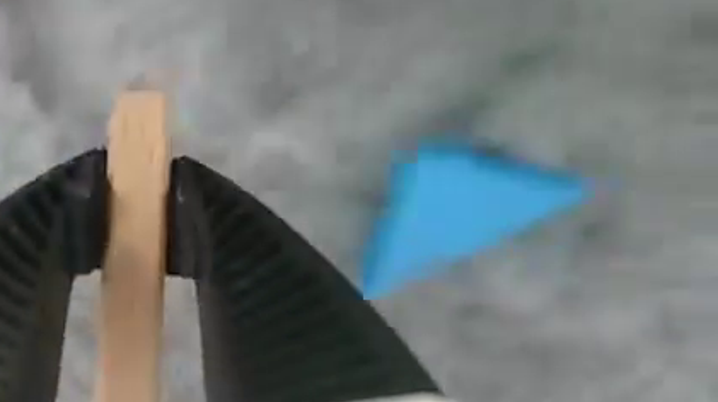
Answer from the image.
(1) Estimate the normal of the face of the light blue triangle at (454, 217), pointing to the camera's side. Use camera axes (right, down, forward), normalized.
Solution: (0.15, 0.55, -0.82)
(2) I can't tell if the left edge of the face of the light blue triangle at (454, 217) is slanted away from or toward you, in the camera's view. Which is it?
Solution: Toward me.
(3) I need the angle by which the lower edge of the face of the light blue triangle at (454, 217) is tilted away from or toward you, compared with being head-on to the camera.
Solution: Away from me by 36°.
